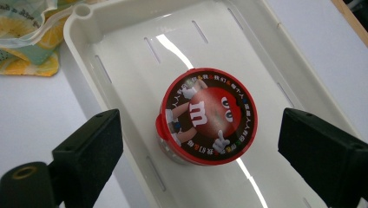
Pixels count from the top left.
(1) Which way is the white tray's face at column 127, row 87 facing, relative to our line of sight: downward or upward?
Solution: Up
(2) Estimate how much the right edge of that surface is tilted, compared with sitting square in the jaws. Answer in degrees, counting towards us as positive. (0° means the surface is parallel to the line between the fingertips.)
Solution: -11
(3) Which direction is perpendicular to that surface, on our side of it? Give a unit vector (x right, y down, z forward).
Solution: [0.19, -0.26, -0.95]
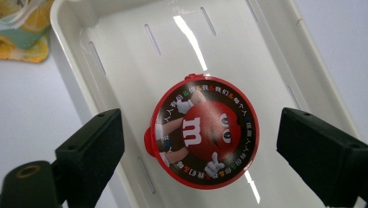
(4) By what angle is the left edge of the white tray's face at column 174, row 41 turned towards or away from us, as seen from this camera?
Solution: 9 degrees towards
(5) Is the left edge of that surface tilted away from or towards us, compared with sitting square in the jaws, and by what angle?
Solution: 10 degrees towards
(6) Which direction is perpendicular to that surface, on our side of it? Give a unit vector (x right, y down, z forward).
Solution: [0.19, -0.14, -0.97]
